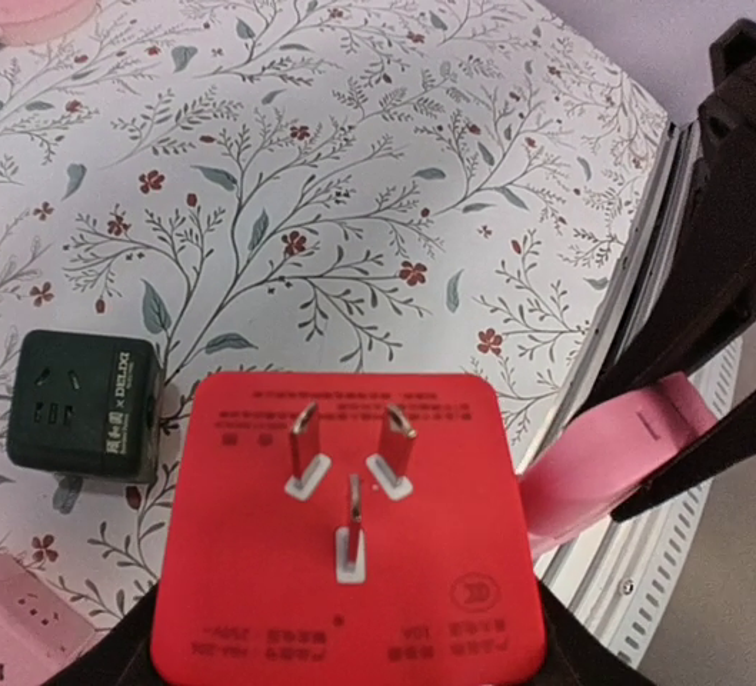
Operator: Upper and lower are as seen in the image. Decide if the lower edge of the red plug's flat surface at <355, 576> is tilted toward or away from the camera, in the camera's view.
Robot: toward the camera
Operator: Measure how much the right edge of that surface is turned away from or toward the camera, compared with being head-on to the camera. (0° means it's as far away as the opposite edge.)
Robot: 4 deg away from the camera
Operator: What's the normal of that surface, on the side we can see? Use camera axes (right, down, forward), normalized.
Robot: (0.10, -0.67, -0.74)
